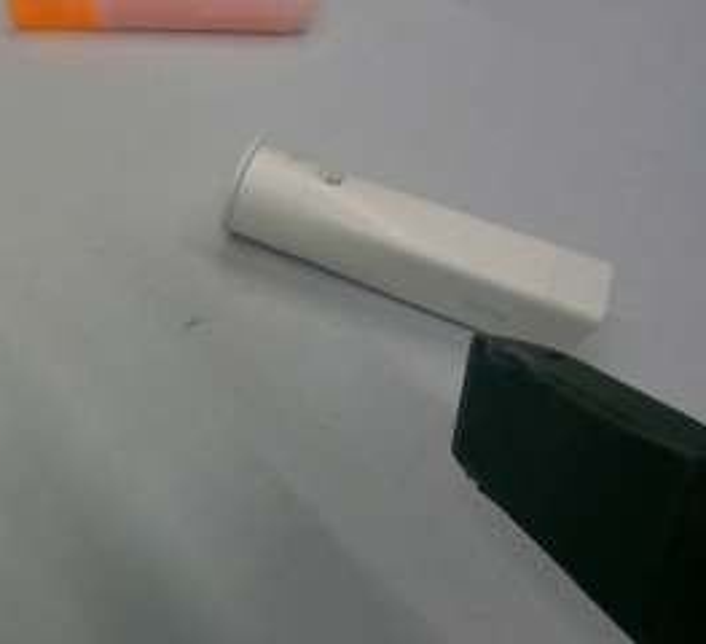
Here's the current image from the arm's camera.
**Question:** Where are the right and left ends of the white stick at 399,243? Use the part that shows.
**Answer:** 604,319 and 231,182

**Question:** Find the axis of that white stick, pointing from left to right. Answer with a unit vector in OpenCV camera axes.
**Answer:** [0.92, 0.39, 0.08]

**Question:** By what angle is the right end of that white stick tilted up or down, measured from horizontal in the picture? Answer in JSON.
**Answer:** {"direction": "down", "degrees": 20}

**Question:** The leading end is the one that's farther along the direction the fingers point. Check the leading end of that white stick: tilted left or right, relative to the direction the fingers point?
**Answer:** Left.

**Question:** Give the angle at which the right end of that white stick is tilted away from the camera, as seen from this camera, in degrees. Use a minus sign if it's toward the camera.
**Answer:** 6

